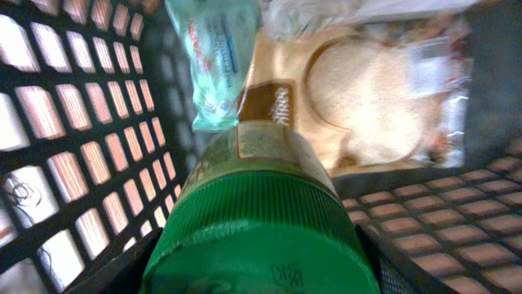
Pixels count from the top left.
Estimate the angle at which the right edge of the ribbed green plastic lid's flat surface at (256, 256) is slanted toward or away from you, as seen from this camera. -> 0°
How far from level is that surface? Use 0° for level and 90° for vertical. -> 7°
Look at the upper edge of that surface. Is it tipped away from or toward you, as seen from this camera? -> toward me
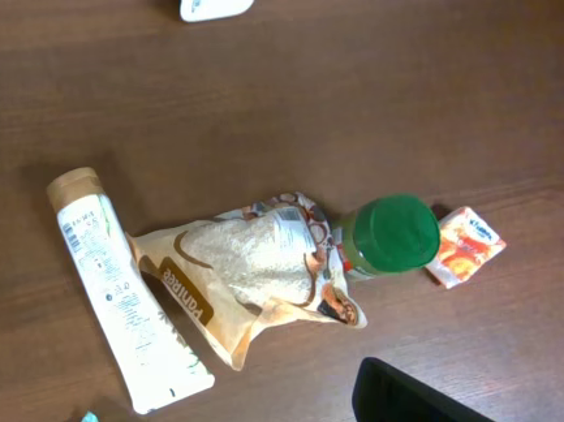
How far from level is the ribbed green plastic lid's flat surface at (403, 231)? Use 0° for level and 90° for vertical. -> 3°
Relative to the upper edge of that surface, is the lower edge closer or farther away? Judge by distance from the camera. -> closer
